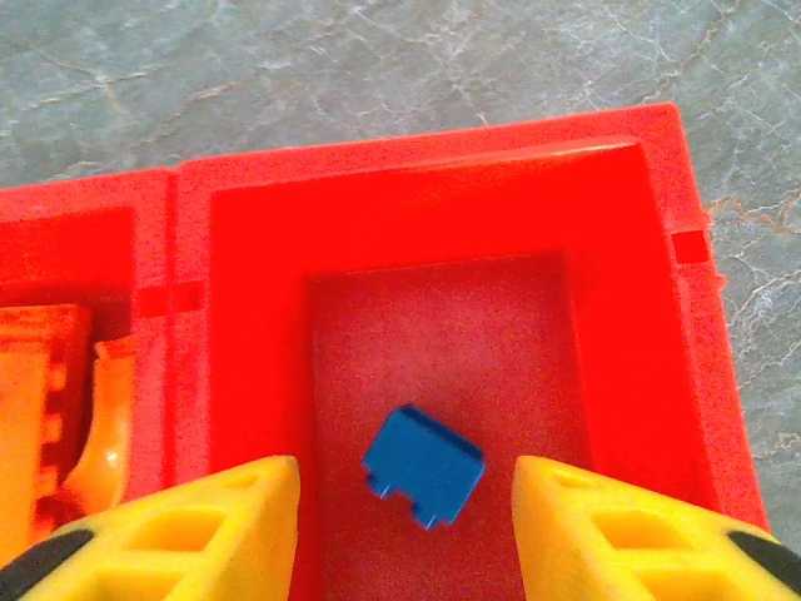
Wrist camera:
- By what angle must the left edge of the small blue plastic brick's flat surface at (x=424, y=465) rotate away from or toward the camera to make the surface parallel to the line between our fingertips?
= Turn it toward the camera by 8°
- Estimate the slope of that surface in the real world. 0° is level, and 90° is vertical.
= 5°
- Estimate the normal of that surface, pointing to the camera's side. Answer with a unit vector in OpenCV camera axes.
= [-0.16, -0.15, -0.98]
